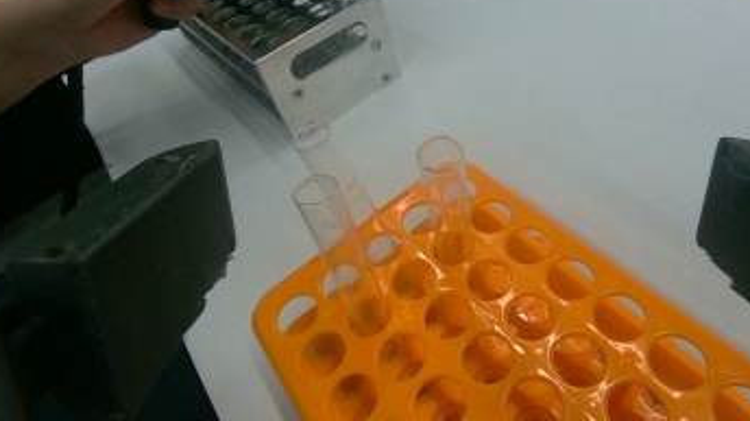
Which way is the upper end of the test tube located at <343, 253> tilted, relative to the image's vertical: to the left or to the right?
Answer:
To the left.
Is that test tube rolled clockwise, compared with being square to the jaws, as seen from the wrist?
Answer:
No.
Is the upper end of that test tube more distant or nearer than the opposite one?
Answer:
Nearer.
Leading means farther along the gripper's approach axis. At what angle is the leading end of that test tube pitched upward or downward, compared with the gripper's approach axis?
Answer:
Downward by 68°.
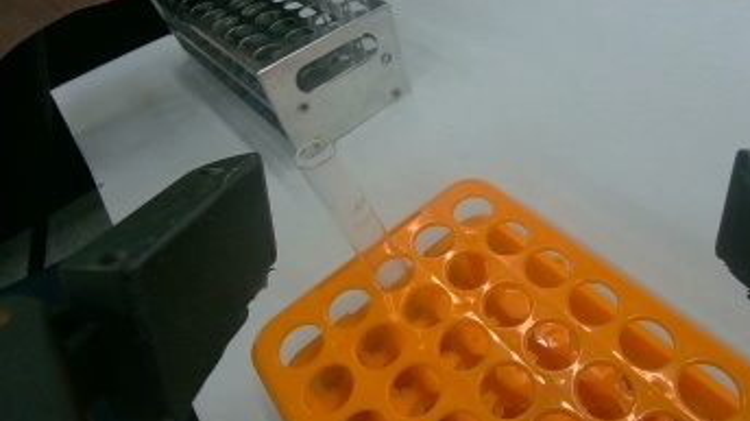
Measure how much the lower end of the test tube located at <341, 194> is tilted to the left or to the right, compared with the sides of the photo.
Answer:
To the right by 35°.
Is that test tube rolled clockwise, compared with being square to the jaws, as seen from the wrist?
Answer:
No.
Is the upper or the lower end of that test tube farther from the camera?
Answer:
The lower end.
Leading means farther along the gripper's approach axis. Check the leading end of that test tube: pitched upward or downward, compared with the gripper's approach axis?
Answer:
Downward.
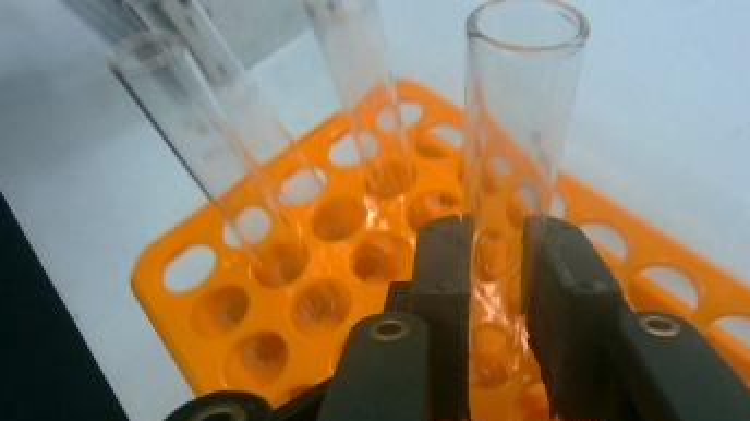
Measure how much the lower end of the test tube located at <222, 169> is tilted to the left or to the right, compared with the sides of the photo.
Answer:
To the right by 34°.
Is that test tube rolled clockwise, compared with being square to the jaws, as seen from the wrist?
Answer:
No.
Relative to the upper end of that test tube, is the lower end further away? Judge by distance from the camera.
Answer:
Yes.
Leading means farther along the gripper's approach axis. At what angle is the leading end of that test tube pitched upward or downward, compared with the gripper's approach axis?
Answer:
Downward by 54°.
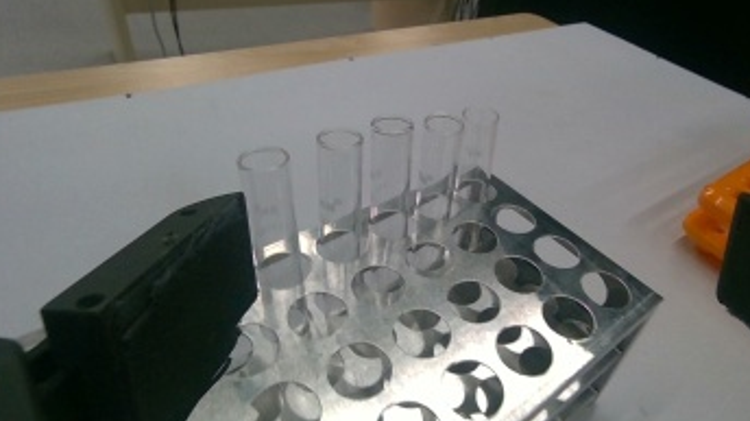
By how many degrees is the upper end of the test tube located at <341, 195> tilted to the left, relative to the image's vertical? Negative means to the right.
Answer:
-1
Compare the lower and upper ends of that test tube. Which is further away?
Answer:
The lower end.
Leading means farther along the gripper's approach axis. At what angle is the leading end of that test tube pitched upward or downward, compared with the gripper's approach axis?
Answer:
Downward by 74°.
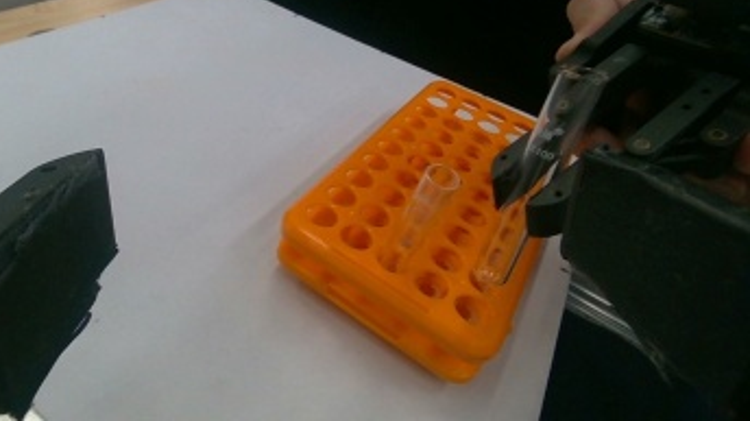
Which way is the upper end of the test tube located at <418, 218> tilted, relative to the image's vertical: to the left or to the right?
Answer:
To the right.
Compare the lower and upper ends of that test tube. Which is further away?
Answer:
The lower end.
